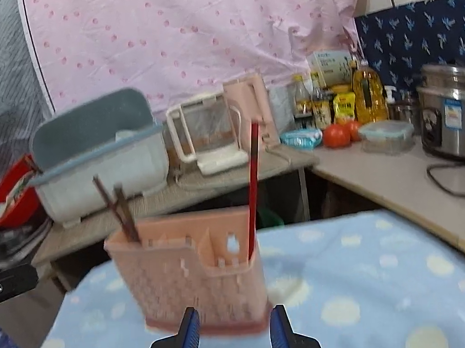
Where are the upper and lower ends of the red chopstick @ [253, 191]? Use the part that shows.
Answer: [255, 122] and [250, 260]
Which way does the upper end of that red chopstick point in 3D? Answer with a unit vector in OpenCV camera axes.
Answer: (0.01, -0.99, -0.13)
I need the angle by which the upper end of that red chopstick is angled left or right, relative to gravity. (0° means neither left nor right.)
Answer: Right by 14°.
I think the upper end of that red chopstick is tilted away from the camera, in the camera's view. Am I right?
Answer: No.
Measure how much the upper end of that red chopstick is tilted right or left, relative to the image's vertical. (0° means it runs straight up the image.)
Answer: Right by 2°.
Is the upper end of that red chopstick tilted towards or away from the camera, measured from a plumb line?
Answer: Away.
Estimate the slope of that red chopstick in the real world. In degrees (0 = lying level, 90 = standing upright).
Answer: 73°.
